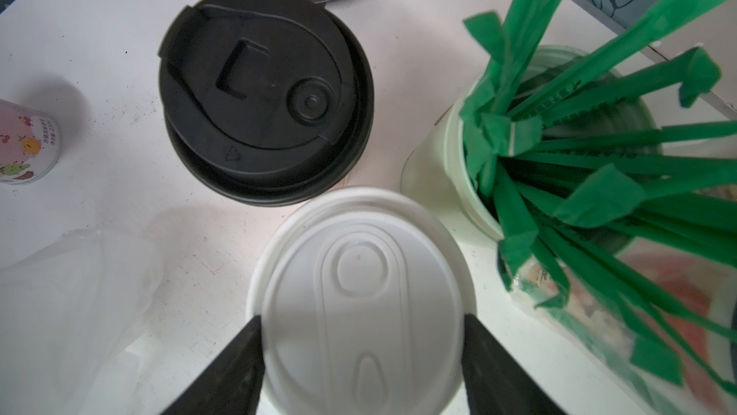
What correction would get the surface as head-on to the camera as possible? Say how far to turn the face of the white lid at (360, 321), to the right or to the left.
0 degrees
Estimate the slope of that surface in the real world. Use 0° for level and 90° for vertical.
2 degrees
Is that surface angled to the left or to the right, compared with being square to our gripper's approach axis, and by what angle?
right by 2 degrees
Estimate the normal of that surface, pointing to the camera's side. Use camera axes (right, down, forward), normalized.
(0.03, -0.04, -1.00)
